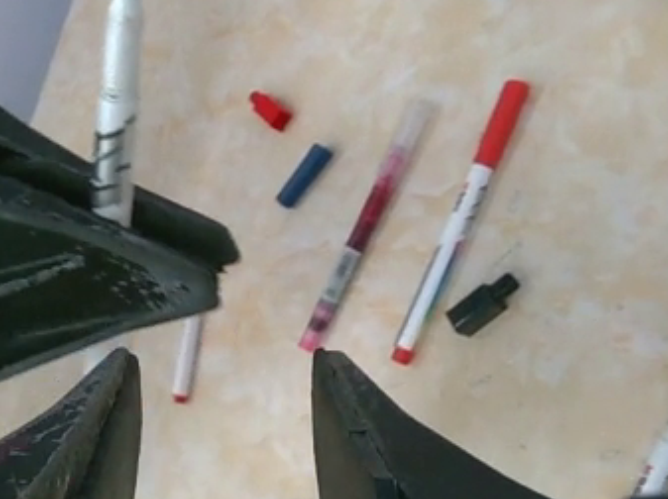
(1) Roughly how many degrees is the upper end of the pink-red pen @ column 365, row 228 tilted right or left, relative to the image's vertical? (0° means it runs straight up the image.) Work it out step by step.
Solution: Ends: upper column 425, row 101; lower column 306, row 350
Result: 26 deg right
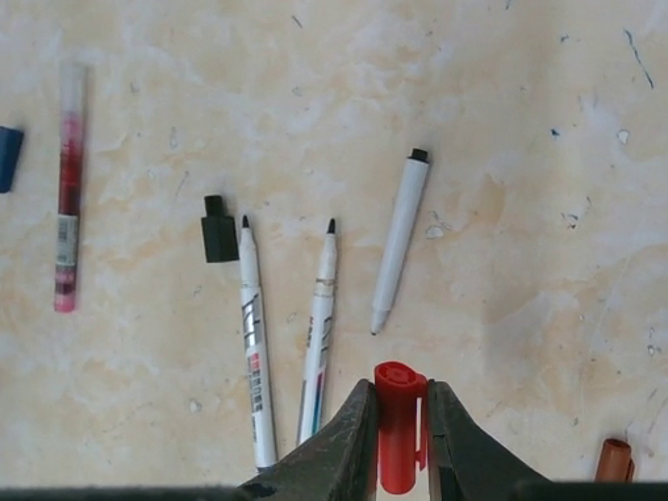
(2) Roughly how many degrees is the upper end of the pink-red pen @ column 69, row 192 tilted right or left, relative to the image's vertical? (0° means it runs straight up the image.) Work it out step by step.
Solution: Ends: upper column 75, row 63; lower column 64, row 312
Result: 2 deg right
